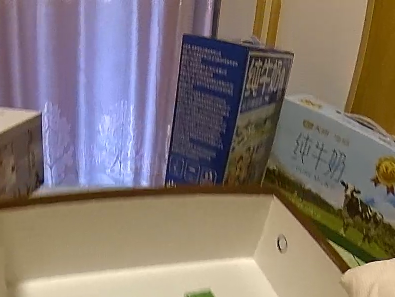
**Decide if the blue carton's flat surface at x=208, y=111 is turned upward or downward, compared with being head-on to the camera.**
Down

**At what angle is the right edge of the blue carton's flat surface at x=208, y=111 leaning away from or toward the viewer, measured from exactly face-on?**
26 degrees toward

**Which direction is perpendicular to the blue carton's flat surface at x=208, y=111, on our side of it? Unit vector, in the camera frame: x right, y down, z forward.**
(-0.46, 0.25, -0.85)

